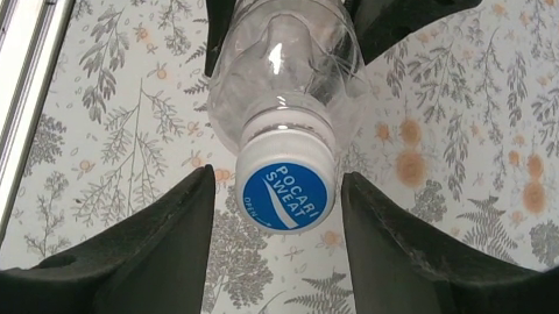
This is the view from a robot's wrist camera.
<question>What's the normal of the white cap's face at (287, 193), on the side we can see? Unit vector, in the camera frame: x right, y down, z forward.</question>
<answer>(0.00, 0.52, -0.86)</answer>
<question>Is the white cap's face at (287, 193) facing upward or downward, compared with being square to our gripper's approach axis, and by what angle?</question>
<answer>Upward by 23 degrees</answer>
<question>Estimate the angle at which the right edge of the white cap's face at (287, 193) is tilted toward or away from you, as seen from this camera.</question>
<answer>Away from me by 1 degree</answer>
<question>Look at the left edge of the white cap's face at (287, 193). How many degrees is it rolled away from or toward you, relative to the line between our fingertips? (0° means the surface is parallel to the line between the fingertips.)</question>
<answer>Toward me by 1 degree</answer>
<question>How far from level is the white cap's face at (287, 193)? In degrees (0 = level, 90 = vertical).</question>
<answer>42 degrees</answer>
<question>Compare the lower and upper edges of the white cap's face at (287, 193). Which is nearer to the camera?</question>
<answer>The upper edge</answer>
